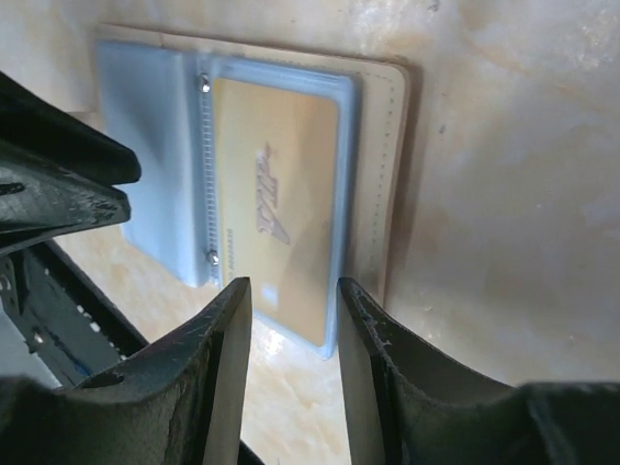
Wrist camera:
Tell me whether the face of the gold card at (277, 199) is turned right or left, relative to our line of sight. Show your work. Normal (right, down, forward): (-0.62, 0.32, -0.71)
Result: left
